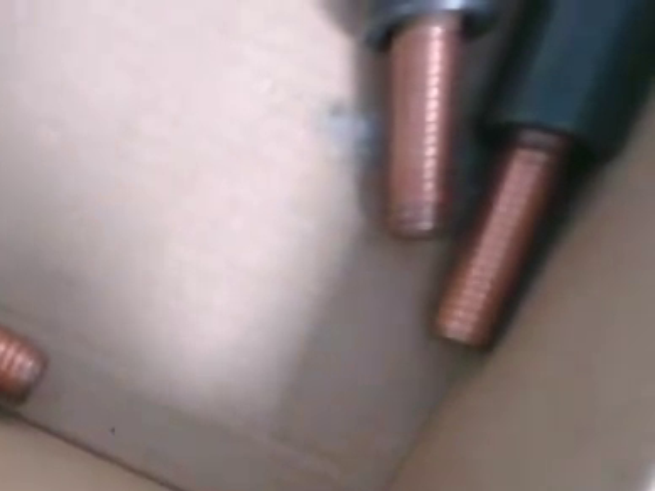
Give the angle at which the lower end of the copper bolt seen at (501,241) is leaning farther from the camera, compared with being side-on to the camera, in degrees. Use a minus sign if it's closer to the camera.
-7
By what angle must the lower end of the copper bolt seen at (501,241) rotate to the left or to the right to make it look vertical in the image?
Turn it right by 24 degrees.
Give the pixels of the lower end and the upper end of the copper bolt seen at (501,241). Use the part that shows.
(455,341) and (550,132)
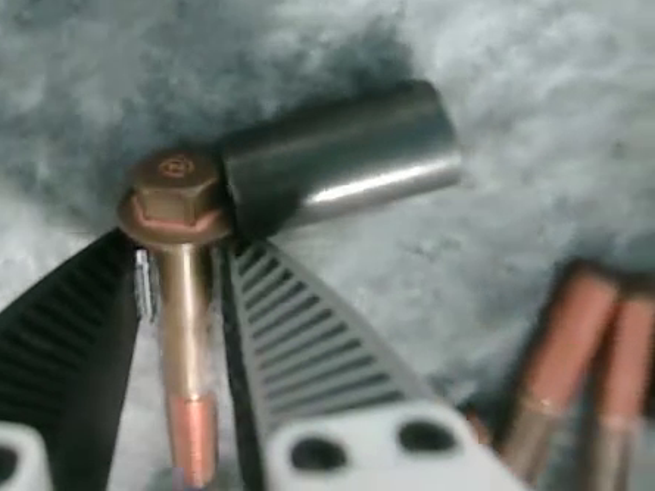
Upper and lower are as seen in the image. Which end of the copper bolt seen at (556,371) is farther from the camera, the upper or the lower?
Lower.
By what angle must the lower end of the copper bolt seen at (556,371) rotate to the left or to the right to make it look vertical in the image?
Turn it right by 23 degrees.
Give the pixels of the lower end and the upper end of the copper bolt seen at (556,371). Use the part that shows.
(512,473) and (598,270)
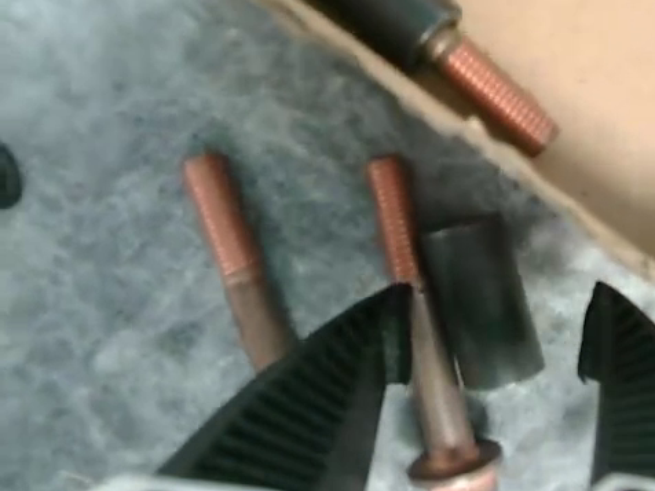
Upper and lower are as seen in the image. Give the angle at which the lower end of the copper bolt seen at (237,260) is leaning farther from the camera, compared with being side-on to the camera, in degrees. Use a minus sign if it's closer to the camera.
-4
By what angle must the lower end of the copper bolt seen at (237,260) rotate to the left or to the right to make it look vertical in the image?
Turn it left by 21 degrees.
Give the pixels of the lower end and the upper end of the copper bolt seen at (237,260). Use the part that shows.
(275,364) and (197,156)
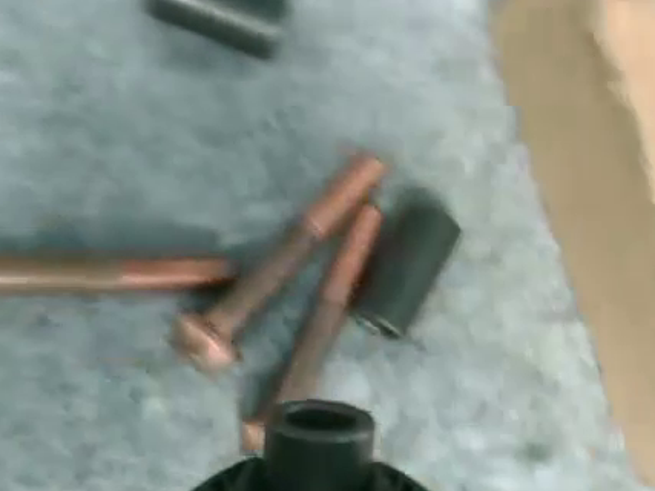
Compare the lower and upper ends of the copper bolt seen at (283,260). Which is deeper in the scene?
Upper.
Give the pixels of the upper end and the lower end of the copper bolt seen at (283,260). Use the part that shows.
(378,159) and (190,359)
